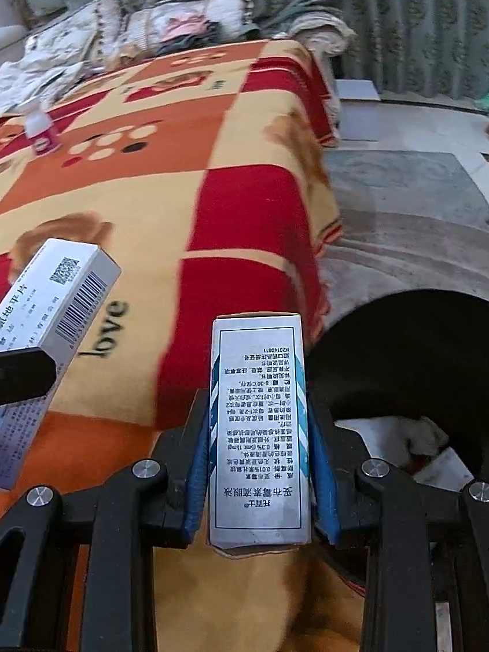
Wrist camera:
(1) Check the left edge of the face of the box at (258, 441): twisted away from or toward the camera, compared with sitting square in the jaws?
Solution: away from the camera
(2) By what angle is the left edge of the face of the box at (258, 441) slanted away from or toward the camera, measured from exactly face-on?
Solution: 7 degrees away from the camera
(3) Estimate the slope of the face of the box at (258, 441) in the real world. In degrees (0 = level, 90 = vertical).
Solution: 9 degrees
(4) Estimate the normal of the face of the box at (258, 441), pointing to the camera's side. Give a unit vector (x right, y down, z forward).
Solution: [-0.16, -0.44, -0.89]
